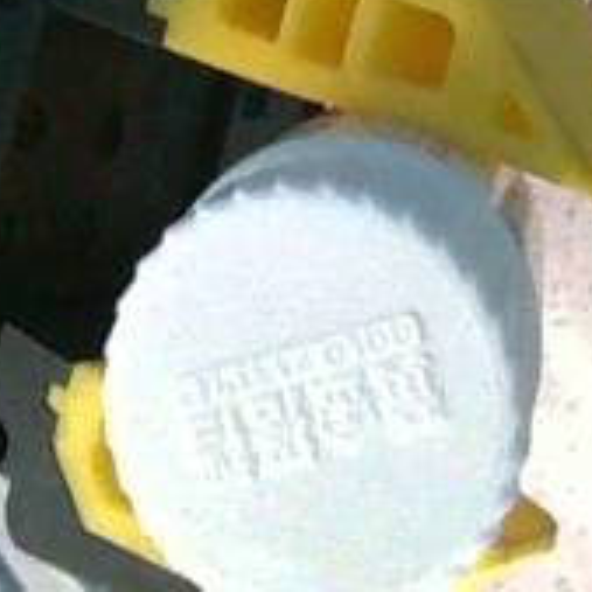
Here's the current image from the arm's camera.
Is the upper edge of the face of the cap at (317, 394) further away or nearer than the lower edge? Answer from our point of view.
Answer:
nearer
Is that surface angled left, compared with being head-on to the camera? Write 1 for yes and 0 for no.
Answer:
1
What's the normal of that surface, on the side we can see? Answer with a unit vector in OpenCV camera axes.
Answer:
(-0.23, 0.28, -0.93)
